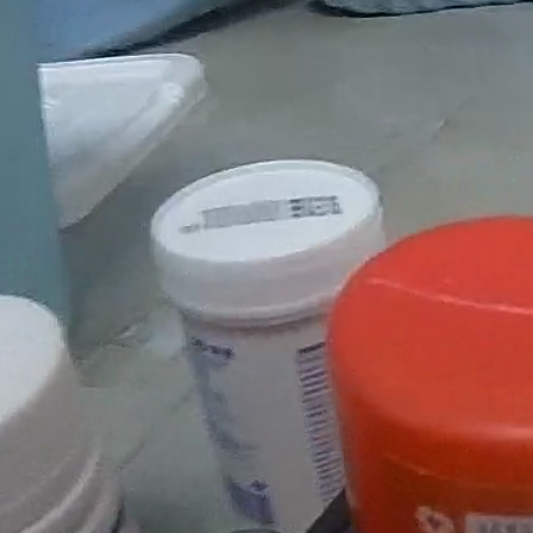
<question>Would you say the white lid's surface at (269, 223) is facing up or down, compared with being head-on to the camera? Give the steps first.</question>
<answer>Normal (right, down, forward): x=-0.15, y=-0.83, z=-0.54
Result: up</answer>
